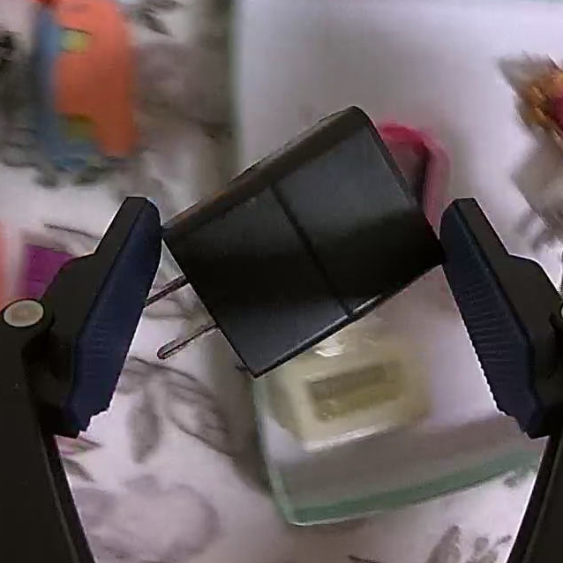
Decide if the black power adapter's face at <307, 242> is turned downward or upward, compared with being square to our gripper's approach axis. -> Upward.
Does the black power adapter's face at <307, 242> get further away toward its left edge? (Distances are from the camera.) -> No.
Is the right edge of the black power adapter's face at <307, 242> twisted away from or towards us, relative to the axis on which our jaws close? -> Away from us.
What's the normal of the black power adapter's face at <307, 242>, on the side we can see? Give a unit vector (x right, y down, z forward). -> (0.18, 0.20, -0.96)
